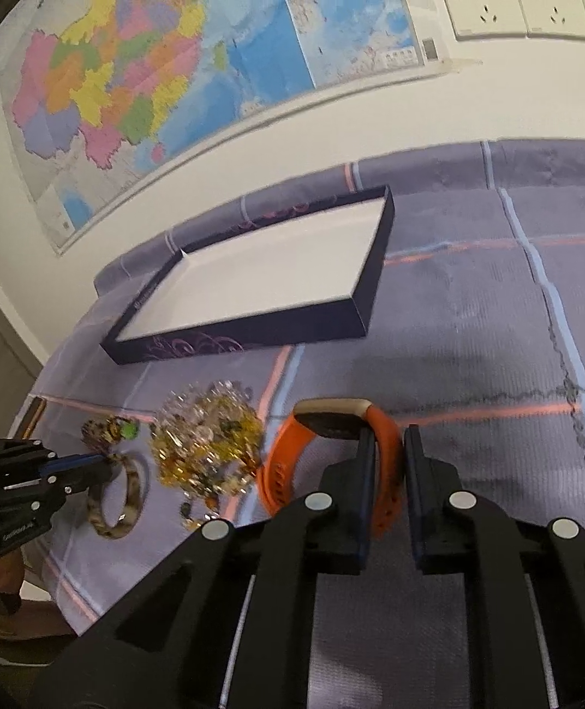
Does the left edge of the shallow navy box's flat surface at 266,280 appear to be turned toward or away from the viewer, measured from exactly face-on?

Away.

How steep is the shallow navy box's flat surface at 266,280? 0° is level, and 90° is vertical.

2°.

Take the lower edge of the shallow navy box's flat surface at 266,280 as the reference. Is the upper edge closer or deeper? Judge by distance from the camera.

Deeper.

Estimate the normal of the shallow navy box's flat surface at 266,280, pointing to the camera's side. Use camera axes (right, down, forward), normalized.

[-0.43, -0.64, -0.63]

